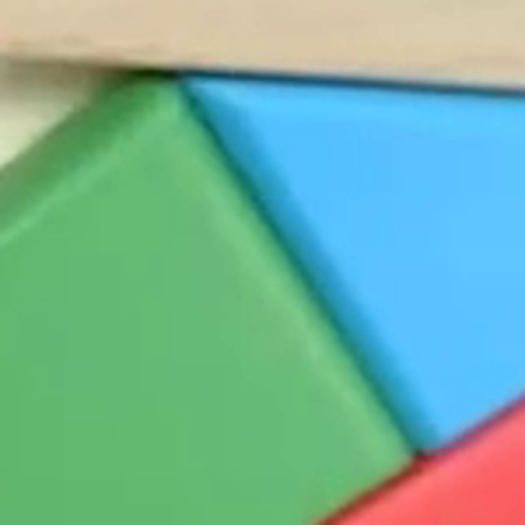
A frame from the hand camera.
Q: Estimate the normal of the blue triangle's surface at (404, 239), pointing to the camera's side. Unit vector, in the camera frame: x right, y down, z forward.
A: x=0.43, y=0.26, z=-0.87
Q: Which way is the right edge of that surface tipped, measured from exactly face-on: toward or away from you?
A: Away
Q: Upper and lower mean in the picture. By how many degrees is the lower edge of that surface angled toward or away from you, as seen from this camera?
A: Away by 17°
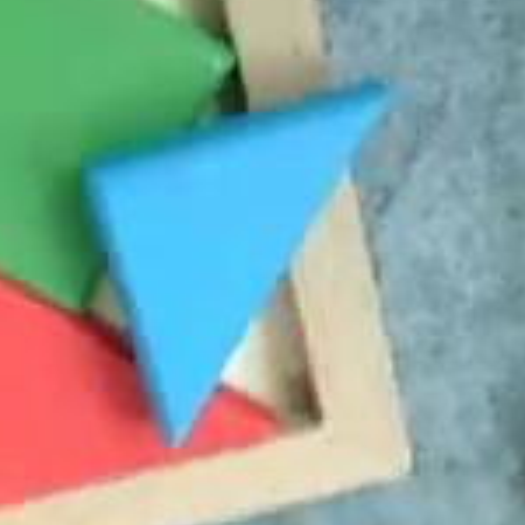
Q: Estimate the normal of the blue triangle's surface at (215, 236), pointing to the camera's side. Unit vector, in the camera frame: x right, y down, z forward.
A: x=0.27, y=0.30, z=-0.92
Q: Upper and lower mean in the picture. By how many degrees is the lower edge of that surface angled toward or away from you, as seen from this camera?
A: Away by 17°
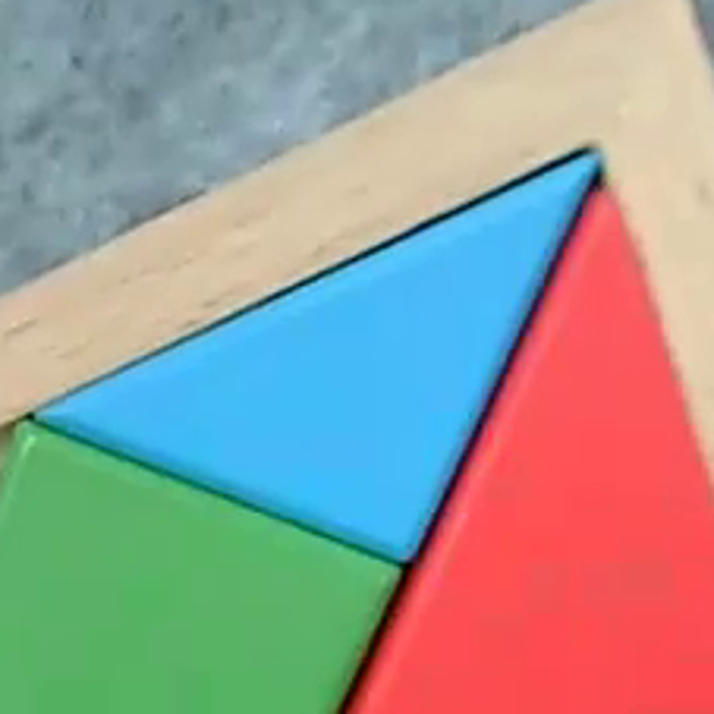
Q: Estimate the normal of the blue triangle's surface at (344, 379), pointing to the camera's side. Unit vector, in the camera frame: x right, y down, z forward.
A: x=0.09, y=0.03, z=-1.00
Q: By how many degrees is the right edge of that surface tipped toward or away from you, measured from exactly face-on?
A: Away by 5°
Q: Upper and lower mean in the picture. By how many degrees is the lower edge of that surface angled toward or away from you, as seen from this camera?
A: Away by 2°
